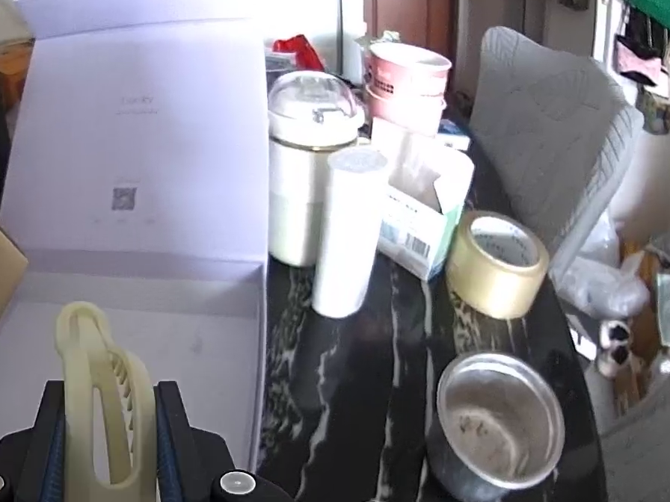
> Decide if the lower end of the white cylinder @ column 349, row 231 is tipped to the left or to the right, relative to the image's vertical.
Left
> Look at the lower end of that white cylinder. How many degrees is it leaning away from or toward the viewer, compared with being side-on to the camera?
Away by 33°
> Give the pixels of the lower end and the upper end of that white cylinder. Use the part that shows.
column 333, row 317 and column 360, row 145
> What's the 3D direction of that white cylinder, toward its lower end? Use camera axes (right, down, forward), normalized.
x=-0.13, y=0.81, z=0.57
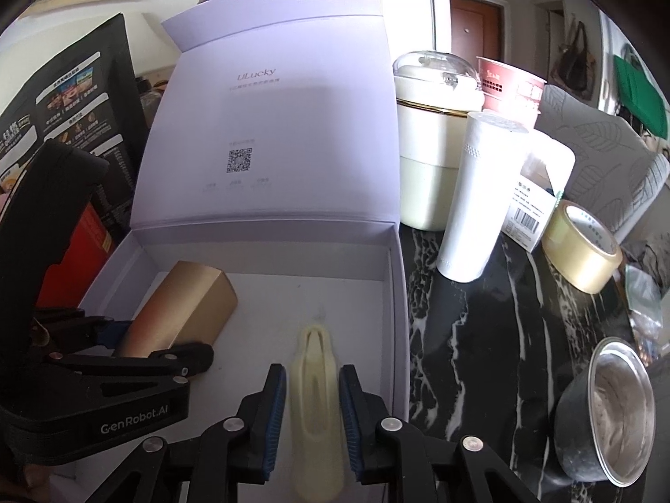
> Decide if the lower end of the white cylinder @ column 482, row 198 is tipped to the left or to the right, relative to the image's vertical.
Left
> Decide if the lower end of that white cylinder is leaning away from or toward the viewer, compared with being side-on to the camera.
Away
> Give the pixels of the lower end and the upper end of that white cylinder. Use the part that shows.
column 452, row 280 and column 503, row 115
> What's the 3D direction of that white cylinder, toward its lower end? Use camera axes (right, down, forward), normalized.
x=0.03, y=0.73, z=0.68
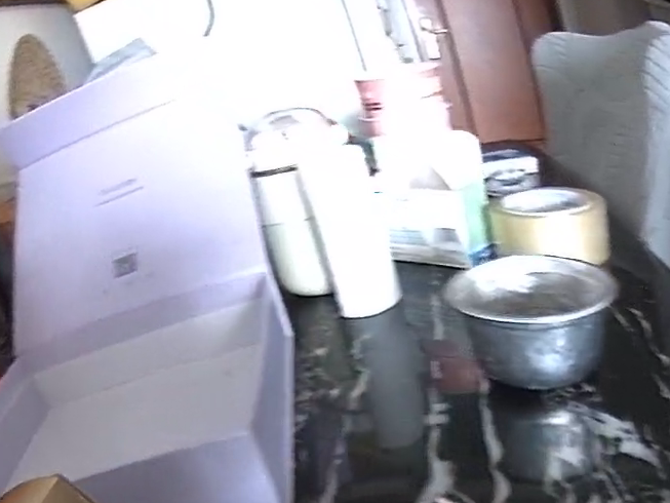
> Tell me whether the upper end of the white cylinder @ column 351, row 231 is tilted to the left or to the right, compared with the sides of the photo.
Left
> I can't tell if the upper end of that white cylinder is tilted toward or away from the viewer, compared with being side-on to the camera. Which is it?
Toward
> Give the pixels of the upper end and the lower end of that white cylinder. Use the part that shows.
column 325, row 149 and column 374, row 315
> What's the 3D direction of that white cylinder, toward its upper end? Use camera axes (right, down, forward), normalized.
x=-0.26, y=-0.92, z=-0.28
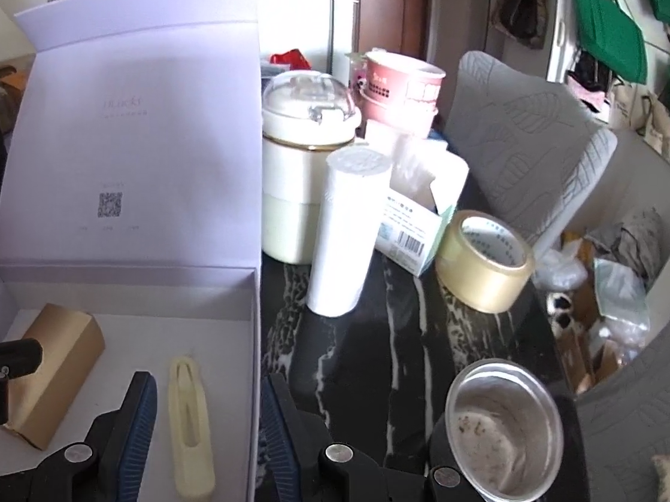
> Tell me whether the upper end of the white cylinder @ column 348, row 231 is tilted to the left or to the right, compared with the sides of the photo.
Right
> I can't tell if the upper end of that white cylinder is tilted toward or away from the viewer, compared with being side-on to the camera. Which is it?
Toward
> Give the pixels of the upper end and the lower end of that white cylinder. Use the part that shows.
column 364, row 145 and column 328, row 317
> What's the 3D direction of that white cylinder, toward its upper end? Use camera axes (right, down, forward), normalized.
x=0.17, y=-0.78, z=-0.60
